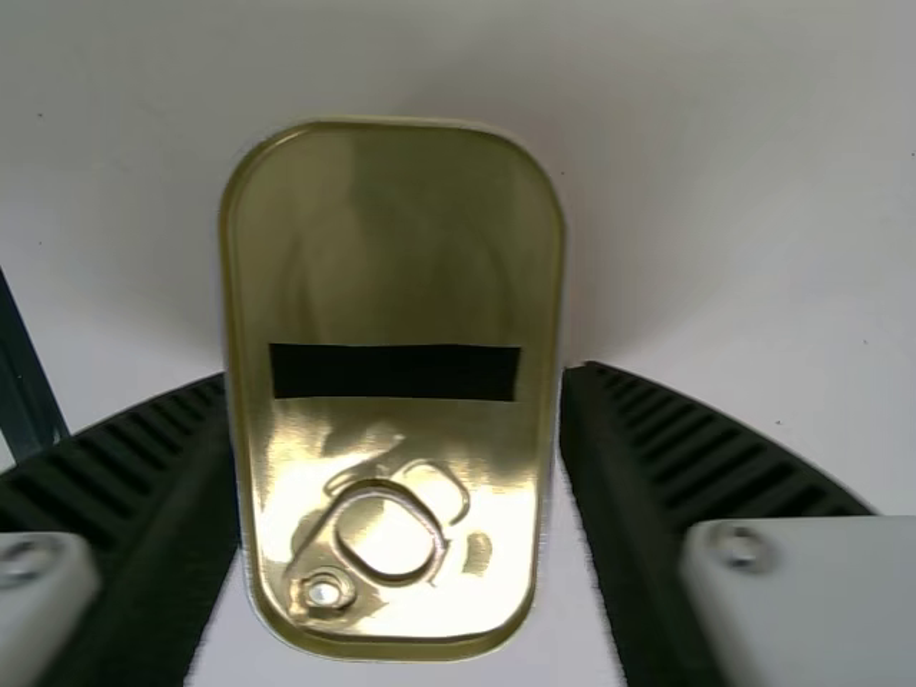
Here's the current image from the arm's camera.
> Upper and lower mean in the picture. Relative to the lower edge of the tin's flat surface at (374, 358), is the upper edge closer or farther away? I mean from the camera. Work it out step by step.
Normal (right, down, forward): [-0.01, 0.28, -0.96]
Result: closer
